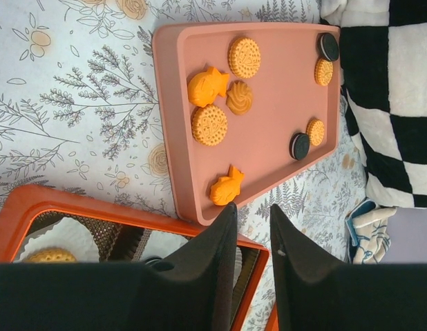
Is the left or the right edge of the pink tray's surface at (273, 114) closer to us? left
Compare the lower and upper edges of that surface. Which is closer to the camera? upper
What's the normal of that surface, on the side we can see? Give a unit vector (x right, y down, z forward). [0.64, 0.21, -0.74]
